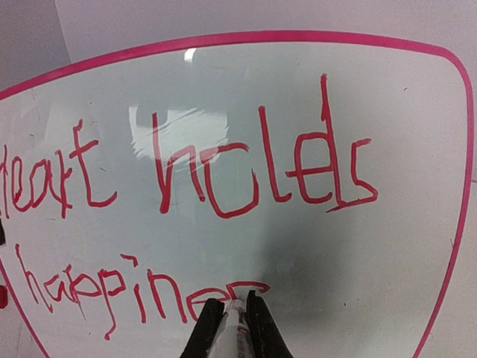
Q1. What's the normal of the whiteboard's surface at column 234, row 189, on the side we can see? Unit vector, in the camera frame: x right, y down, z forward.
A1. [-0.04, 0.20, -0.98]

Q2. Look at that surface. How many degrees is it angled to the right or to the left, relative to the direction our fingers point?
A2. To the left by 3 degrees.

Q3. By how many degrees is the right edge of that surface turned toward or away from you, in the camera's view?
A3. Toward me by 3 degrees.

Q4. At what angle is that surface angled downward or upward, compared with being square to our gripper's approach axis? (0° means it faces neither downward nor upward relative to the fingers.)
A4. Upward by 15 degrees.

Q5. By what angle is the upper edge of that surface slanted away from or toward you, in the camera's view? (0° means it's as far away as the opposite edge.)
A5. Toward me by 14 degrees.

